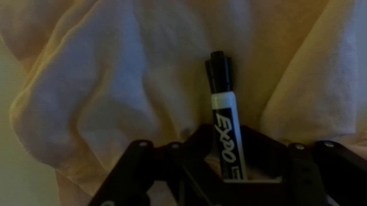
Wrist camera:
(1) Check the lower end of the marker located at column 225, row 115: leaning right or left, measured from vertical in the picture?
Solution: right
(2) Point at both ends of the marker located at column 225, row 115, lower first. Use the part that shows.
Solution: column 235, row 183 and column 216, row 51
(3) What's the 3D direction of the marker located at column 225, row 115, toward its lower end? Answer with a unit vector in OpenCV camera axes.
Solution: (0.15, 0.99, 0.00)
